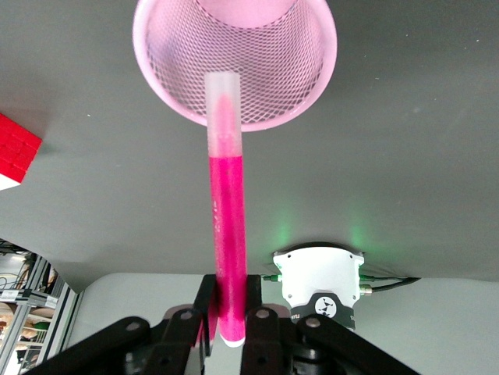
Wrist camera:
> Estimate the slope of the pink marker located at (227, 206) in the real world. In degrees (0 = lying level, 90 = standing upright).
47°
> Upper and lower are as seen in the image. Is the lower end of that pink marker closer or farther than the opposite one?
farther
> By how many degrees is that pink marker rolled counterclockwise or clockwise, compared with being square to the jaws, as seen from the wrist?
0°
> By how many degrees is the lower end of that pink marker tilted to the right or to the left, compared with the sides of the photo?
right by 2°
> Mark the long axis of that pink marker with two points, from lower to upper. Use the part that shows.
(233, 346) and (223, 72)
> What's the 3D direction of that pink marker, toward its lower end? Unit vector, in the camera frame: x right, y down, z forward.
[0.02, 0.98, 0.20]
